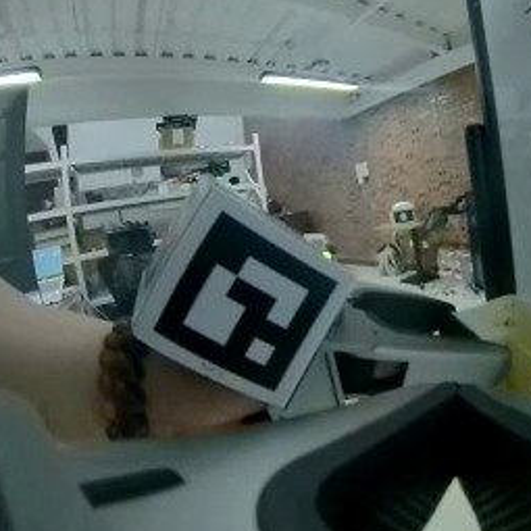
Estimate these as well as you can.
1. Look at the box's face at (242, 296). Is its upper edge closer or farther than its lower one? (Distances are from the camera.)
closer
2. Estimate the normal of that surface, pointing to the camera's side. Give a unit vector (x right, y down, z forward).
(-0.11, 0.21, -0.97)
